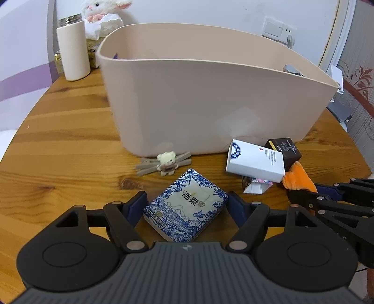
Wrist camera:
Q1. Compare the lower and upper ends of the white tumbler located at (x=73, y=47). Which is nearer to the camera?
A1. Upper.

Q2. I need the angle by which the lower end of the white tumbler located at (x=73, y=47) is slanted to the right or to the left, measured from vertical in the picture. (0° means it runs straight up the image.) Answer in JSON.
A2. {"direction": "right", "degrees": 7}

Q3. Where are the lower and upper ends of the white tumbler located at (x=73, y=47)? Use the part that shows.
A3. (x=78, y=79) and (x=71, y=15)

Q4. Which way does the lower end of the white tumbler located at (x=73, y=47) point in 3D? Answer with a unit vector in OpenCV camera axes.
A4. (-0.15, 0.63, 0.76)

